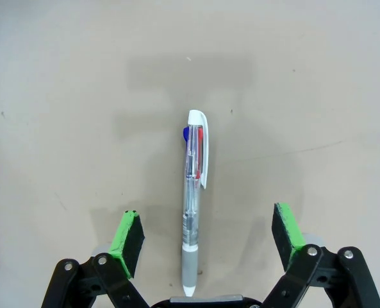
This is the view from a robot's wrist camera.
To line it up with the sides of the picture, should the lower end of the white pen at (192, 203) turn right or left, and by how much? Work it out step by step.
Ends: lower (187, 296); upper (198, 110)
Result: turn it right by 3 deg

